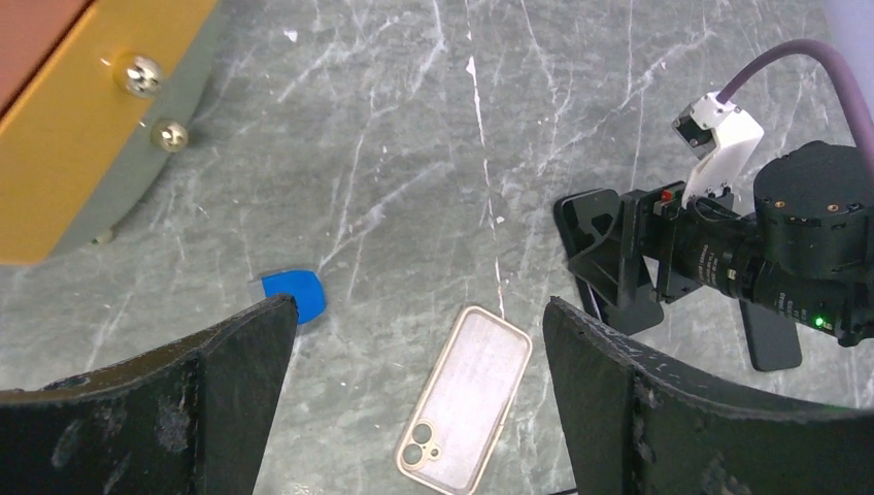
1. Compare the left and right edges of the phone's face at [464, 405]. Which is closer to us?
Left.
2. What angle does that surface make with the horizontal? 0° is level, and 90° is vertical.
1 degree.
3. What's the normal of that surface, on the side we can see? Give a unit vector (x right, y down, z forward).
[0.30, -0.18, -0.94]
